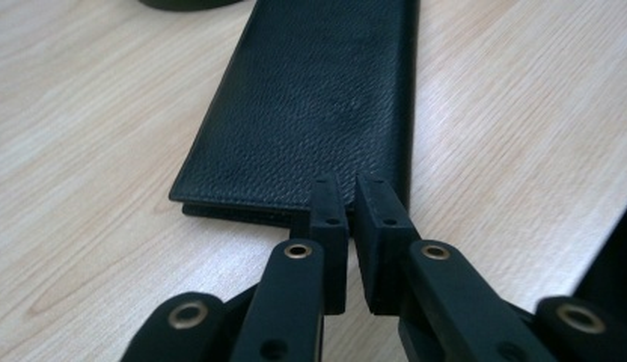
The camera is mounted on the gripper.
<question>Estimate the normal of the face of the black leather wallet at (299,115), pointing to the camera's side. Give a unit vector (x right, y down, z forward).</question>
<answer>x=-0.13, y=-0.49, z=-0.86</answer>
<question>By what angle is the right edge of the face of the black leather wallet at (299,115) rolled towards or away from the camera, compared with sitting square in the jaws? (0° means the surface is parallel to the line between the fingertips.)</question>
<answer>Towards by 7 degrees.</answer>
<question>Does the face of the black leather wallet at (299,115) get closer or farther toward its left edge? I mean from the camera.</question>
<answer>Farther.</answer>
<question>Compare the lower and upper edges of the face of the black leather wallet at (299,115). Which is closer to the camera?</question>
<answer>Lower.</answer>
